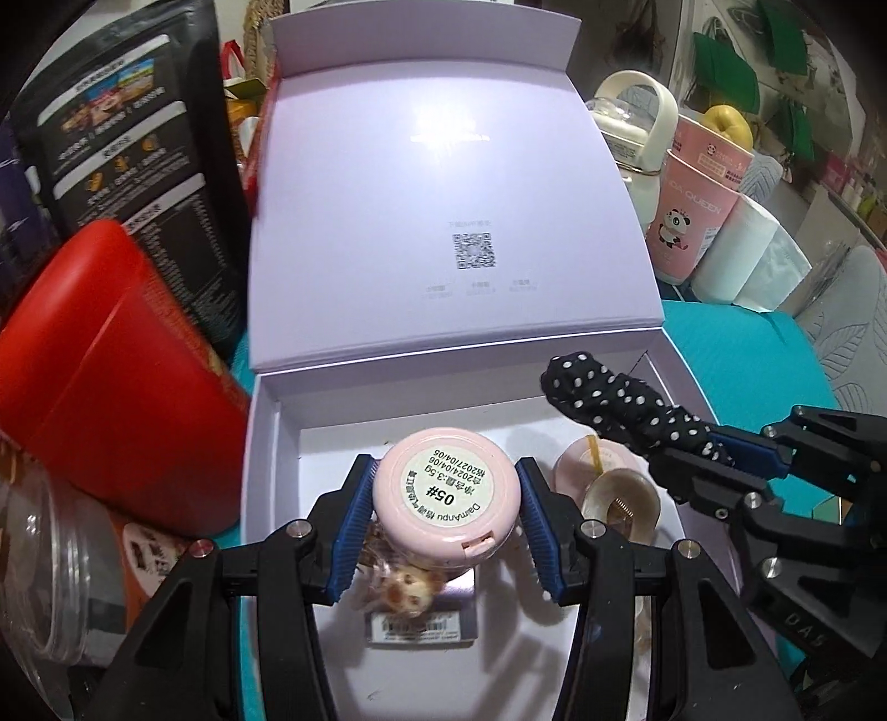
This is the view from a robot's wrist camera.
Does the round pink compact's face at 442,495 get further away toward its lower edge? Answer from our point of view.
nope
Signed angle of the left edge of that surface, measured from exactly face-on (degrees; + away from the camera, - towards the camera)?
-2
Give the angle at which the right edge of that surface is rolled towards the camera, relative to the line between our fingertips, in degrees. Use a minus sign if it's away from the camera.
-1
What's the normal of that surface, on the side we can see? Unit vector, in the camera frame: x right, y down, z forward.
[0.04, -0.67, -0.75]
